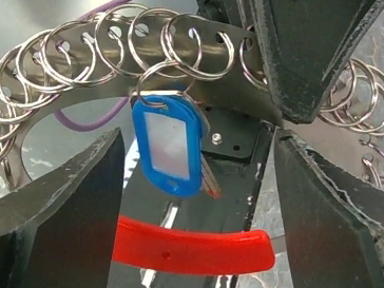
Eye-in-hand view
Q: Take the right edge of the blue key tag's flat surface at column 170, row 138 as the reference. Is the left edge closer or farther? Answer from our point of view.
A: Farther.
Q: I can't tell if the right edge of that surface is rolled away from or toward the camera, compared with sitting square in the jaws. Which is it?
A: Toward.
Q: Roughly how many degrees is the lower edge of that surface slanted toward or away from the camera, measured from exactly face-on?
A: 45° away.
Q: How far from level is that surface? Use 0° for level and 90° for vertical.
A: 80°.
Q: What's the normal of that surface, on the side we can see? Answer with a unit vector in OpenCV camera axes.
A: x=-0.34, y=0.66, z=-0.67
